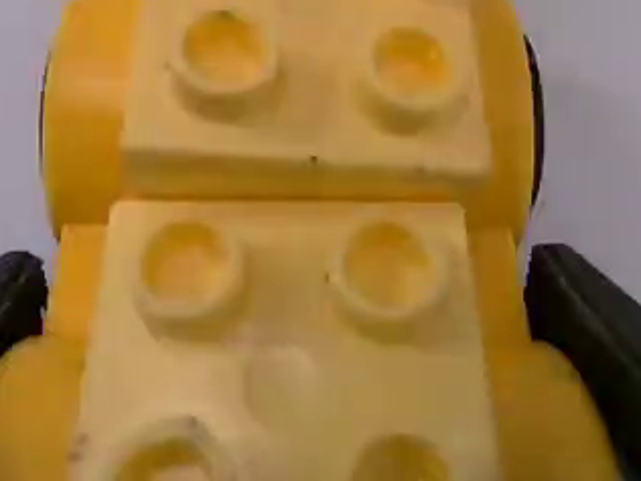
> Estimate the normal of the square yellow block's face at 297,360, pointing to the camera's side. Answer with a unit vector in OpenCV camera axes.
x=0.07, y=-0.38, z=-0.92
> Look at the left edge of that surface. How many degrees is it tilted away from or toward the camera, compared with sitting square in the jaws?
toward the camera by 3 degrees
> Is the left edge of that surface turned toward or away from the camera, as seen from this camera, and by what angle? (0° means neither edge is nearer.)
toward the camera by 3 degrees
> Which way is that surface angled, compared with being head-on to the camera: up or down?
up
